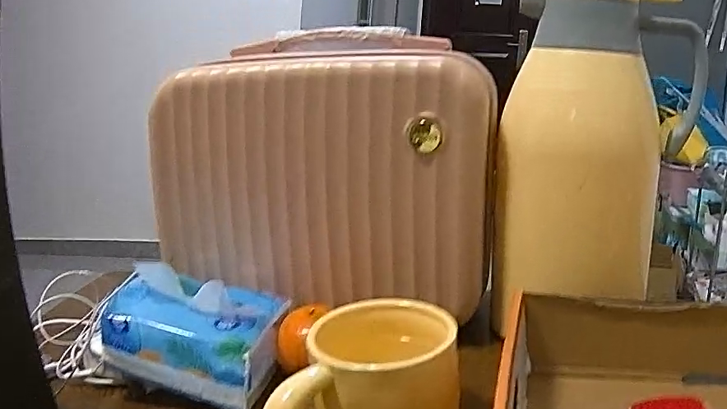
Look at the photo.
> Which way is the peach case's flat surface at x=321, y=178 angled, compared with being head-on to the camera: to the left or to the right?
Left.
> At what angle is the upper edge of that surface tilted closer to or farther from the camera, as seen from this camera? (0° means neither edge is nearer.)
12 degrees closer.
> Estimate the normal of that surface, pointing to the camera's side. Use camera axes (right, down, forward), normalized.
[-0.25, 0.24, -0.94]
